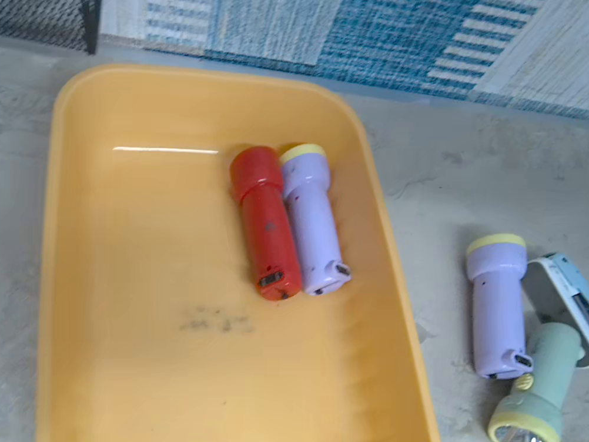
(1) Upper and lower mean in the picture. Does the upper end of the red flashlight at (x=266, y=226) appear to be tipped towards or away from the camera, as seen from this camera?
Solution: Away.
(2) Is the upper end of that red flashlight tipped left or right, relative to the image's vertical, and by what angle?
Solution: 12 degrees left.
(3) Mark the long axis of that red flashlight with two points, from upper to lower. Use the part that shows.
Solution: (x=248, y=148) and (x=282, y=299)
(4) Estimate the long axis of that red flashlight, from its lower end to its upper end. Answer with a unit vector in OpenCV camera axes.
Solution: (-0.25, -0.86, 0.46)
